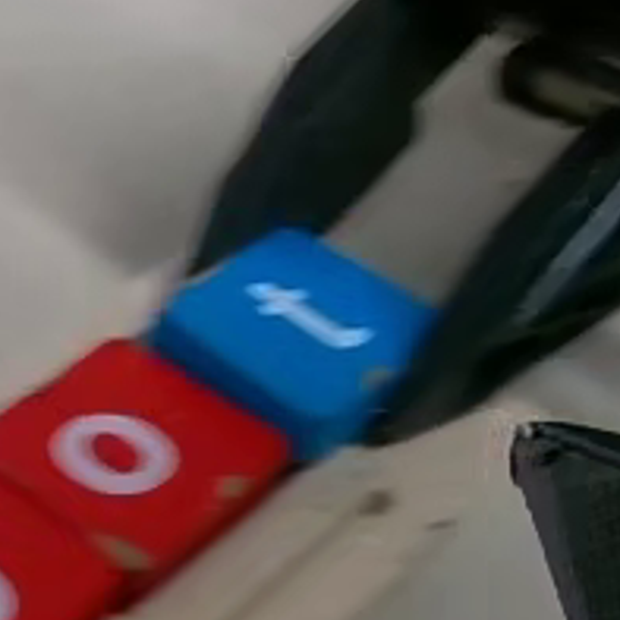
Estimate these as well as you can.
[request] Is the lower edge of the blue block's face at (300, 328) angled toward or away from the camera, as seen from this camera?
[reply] Toward the camera.
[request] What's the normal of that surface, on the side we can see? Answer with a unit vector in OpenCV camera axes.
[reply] (0.17, -0.71, -0.69)
